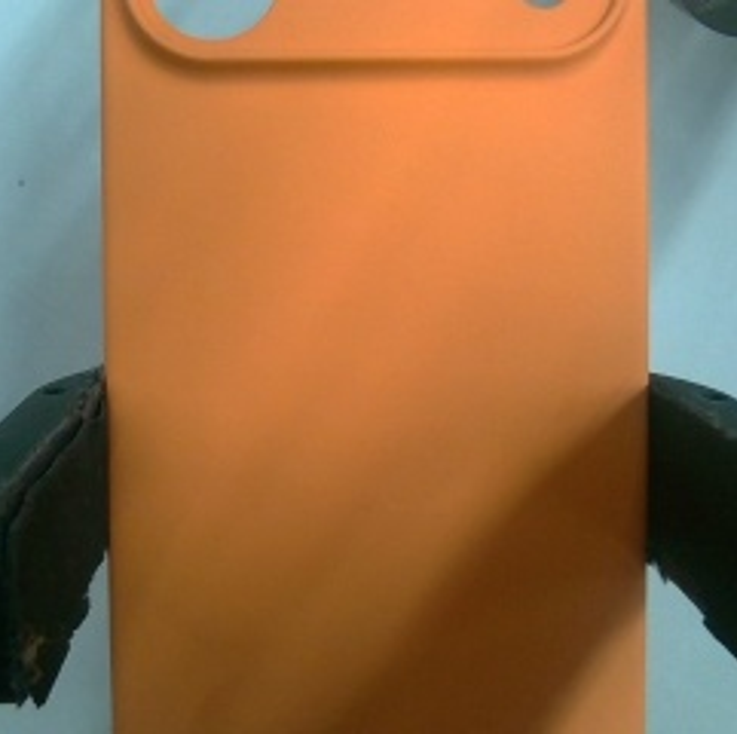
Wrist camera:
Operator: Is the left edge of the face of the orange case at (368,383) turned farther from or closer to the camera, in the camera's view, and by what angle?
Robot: 6 deg closer
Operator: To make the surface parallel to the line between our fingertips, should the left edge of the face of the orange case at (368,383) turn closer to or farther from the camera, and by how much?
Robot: turn it 1 deg farther from the camera
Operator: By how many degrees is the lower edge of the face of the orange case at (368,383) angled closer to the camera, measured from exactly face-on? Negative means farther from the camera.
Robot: -3
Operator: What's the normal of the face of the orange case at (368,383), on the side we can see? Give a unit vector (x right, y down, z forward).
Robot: (0.10, 0.03, -0.99)
